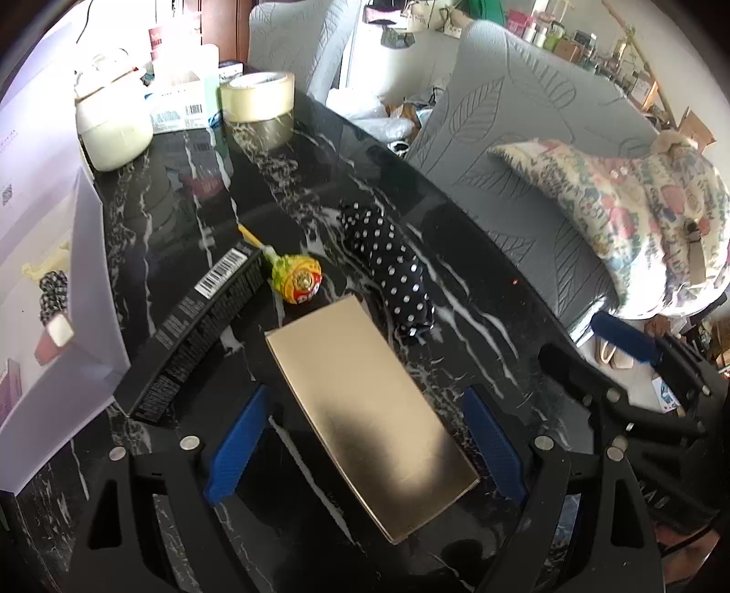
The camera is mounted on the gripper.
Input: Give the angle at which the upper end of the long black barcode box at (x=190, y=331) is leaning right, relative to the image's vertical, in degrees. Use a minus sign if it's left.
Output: 39
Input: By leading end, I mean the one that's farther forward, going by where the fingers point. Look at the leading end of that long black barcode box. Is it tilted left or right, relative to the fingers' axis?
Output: right
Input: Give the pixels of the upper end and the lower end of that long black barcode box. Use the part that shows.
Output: (x=261, y=252) and (x=128, y=416)
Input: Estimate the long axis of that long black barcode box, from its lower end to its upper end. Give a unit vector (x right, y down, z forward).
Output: x=0.49, y=-0.70, z=0.52
